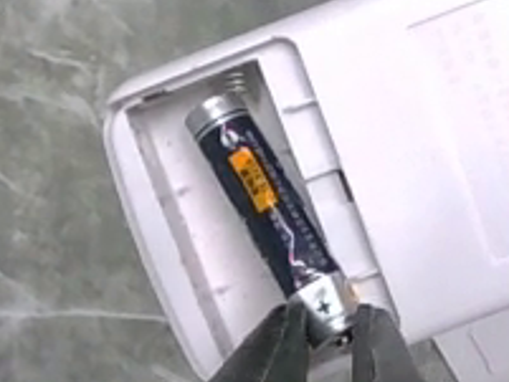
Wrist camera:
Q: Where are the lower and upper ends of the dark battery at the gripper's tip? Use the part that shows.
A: x=347, y=337 and x=207, y=99
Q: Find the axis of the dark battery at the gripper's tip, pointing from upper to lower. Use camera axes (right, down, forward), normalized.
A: [0.50, 0.86, -0.13]
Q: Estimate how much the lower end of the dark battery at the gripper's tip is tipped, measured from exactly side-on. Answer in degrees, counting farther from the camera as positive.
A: -5
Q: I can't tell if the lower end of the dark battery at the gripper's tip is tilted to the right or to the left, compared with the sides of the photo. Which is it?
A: To the right.
